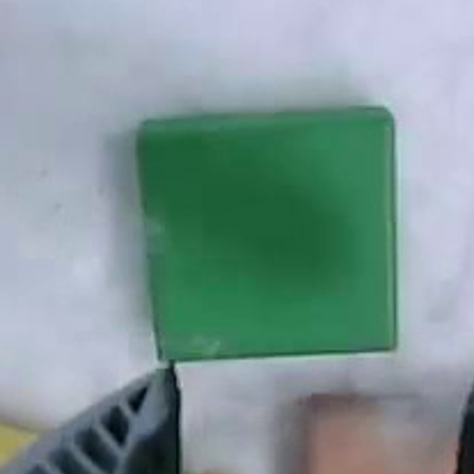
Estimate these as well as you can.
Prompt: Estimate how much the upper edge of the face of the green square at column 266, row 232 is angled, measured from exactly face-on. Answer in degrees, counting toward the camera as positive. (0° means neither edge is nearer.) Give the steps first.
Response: Normal (right, down, forward): [-0.01, 0.33, -0.94]
Result: 19

